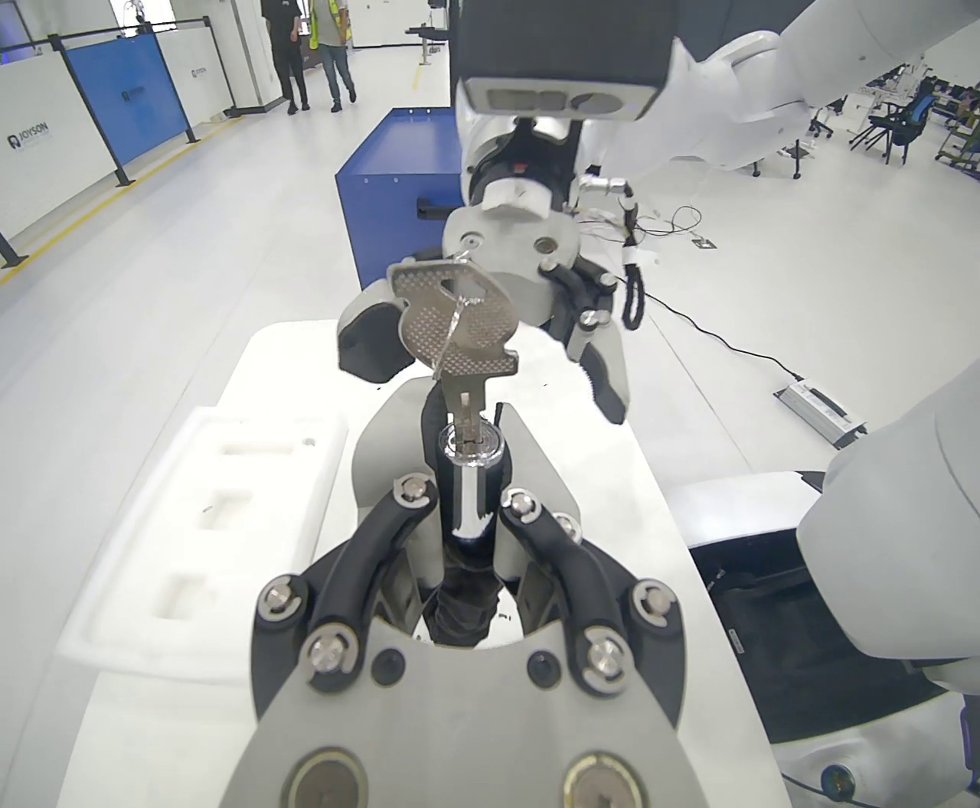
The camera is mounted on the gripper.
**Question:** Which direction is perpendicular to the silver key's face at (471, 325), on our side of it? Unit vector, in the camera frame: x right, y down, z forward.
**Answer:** [0.04, 0.22, -0.98]

